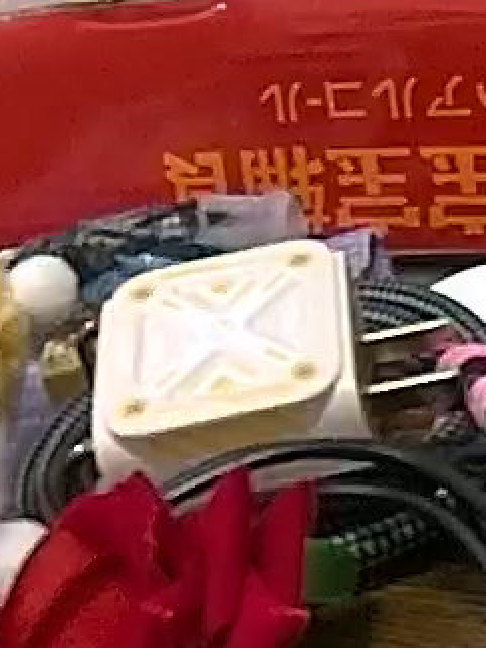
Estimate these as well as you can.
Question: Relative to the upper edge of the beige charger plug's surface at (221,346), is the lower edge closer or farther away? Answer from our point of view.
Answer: Closer.

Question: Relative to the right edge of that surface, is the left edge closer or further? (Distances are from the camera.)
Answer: Further.

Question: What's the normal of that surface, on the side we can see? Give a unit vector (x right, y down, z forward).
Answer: (-0.23, -0.74, -0.63)

